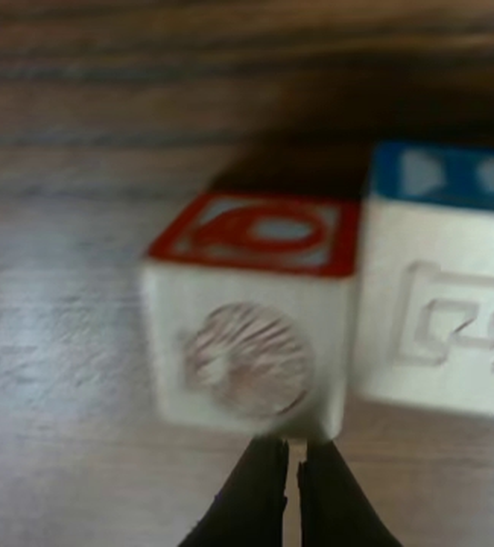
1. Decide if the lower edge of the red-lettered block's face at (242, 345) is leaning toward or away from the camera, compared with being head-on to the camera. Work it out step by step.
Normal (right, down, forward): [-0.23, 0.45, -0.86]
Result: Away
